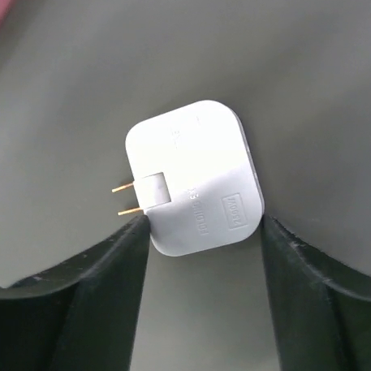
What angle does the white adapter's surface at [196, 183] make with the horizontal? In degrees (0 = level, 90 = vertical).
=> 2°
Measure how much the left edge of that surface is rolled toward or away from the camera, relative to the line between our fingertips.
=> 12° away
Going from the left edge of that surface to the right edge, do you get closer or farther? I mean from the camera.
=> Closer
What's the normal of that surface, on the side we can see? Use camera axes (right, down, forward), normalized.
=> [-0.28, 0.06, -0.96]
